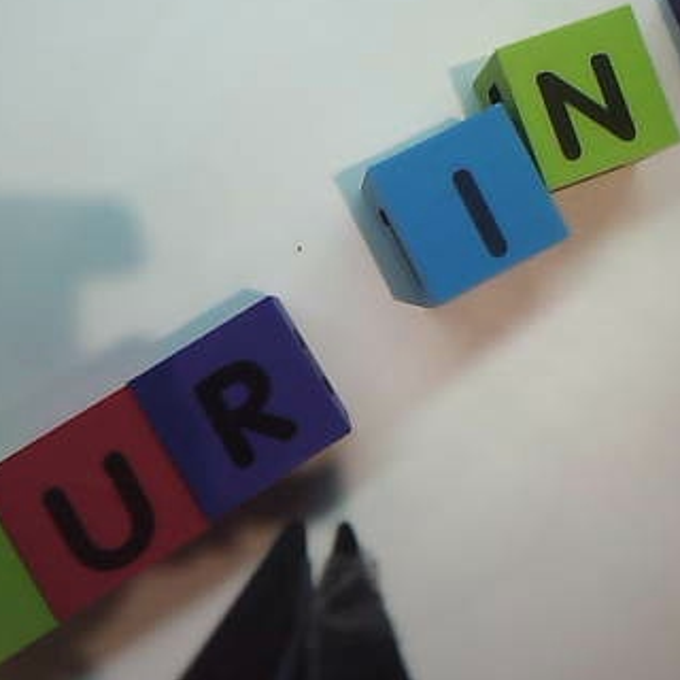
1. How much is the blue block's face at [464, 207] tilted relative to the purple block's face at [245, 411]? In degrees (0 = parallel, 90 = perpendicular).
3°.
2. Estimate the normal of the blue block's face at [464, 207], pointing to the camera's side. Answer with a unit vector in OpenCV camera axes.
[0.05, 0.05, -1.00]
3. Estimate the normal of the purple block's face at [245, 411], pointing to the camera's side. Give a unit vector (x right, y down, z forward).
[0.00, 0.06, -1.00]
